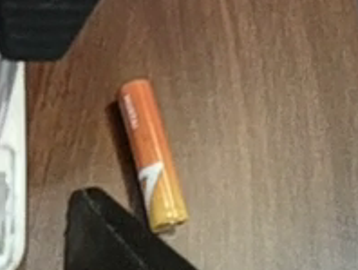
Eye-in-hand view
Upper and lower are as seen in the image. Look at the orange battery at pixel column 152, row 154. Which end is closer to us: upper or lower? the lower end
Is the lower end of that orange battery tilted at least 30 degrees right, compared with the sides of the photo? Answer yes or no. no
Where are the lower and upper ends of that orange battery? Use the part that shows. column 170, row 229 and column 132, row 81
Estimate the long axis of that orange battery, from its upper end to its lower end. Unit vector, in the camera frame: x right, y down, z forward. x=0.30, y=0.90, z=-0.33
